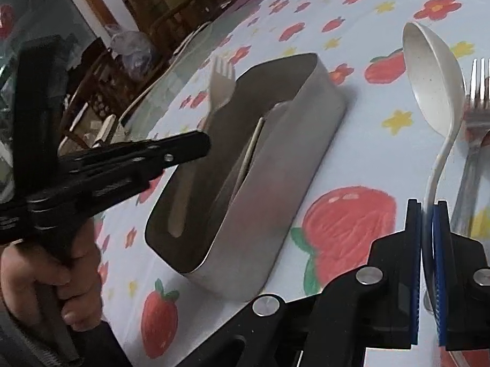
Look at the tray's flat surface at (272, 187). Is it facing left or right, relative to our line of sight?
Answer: Right.
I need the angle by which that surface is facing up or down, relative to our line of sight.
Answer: 9° down.
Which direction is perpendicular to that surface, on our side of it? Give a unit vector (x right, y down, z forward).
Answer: [0.57, 0.11, -0.81]
